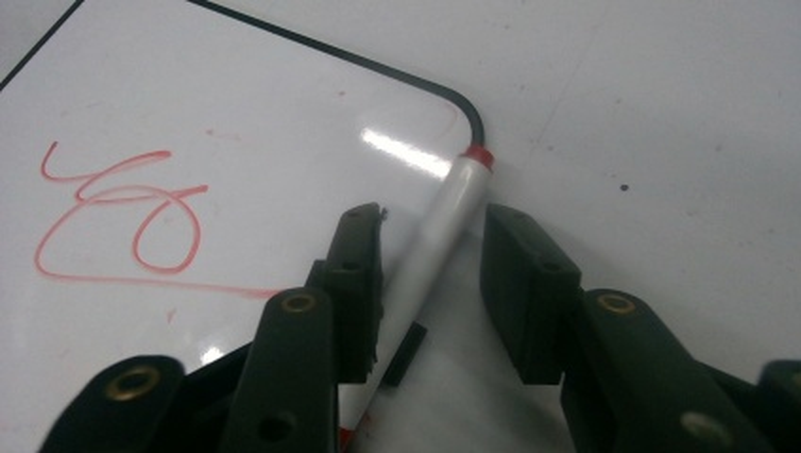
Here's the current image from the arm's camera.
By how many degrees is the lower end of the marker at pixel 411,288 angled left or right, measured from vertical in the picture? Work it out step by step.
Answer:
Ends: lower 335,444; upper 481,146
Result: left by 26°
